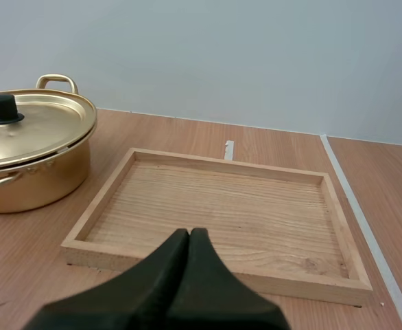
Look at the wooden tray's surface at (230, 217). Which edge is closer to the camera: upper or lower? lower
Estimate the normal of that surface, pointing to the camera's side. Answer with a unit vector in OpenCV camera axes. [0.05, -0.81, -0.59]
